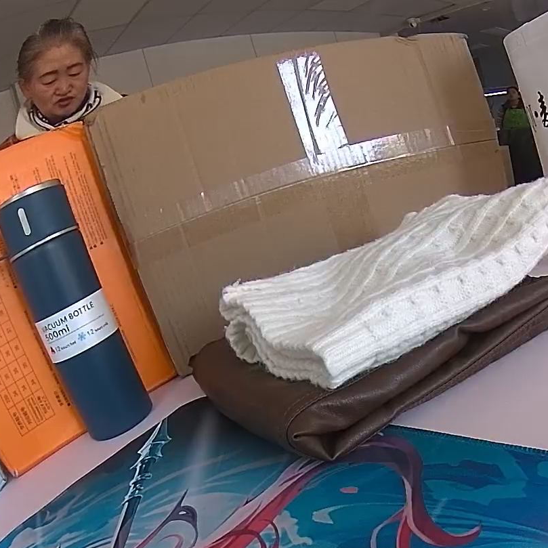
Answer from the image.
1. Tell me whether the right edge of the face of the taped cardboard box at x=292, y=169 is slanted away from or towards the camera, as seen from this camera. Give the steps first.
Normal (right, down, forward): x=0.23, y=0.04, z=-0.97
Result: Away
